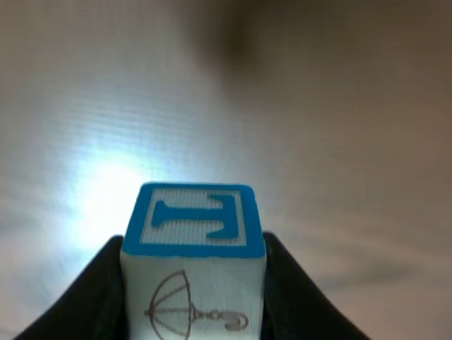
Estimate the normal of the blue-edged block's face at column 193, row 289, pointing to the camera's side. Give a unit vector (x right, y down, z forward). [0.08, 0.38, -0.92]
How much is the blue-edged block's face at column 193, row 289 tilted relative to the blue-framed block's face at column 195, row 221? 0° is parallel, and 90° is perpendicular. 81°
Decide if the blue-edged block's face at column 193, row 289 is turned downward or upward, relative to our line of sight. down
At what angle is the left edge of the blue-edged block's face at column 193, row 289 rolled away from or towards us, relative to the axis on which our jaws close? 0°
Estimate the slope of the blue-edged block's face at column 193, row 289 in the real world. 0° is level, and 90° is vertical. 4°
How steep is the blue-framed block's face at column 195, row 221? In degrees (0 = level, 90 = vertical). 79°
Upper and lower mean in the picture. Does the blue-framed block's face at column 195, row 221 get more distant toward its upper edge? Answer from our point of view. yes
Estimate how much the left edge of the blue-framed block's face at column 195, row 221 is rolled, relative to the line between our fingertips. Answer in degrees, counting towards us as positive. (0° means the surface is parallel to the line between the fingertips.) 0
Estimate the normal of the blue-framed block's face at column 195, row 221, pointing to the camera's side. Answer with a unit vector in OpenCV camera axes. [0.04, -0.86, -0.51]
